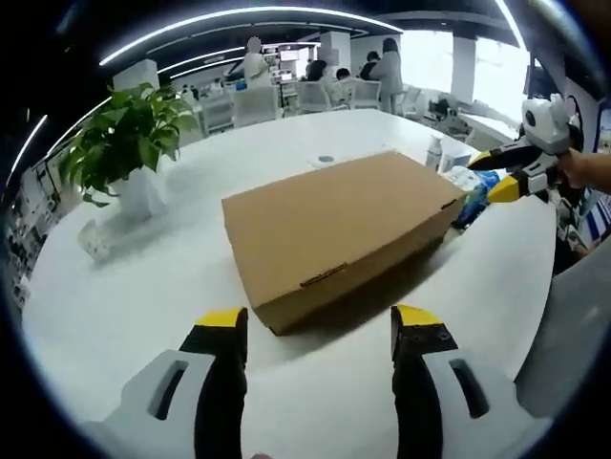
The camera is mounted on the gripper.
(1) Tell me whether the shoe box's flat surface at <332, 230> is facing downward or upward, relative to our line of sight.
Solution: Up.
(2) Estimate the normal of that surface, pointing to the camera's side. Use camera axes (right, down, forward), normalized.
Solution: x=-0.08, y=-0.72, z=-0.69
